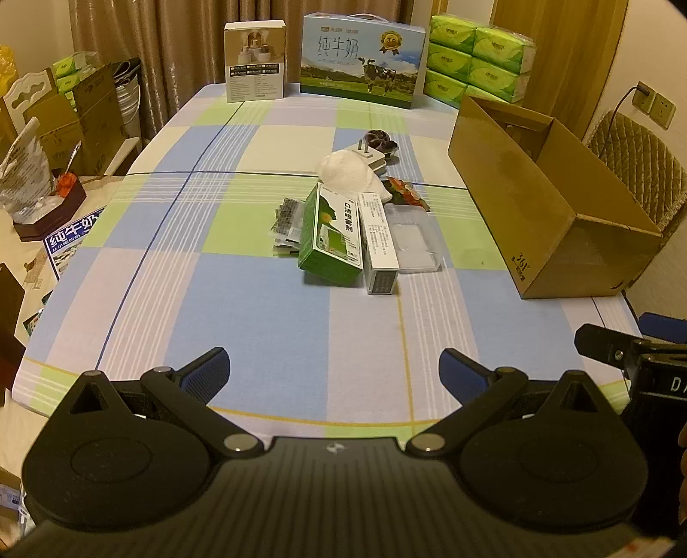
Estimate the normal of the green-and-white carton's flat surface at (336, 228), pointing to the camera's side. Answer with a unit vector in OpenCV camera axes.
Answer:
(0.53, -0.56, -0.64)
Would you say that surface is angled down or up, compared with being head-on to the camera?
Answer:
up
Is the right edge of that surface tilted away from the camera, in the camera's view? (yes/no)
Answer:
yes
